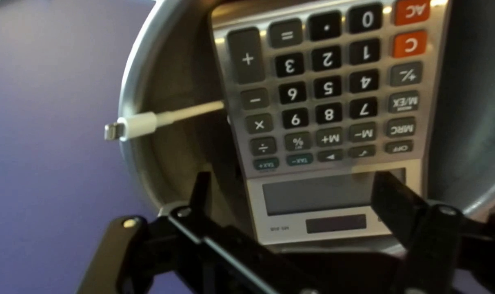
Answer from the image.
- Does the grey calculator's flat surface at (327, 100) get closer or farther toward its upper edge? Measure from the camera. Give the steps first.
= Normal (right, down, forward): x=0.01, y=0.51, z=-0.86
Result: Closer
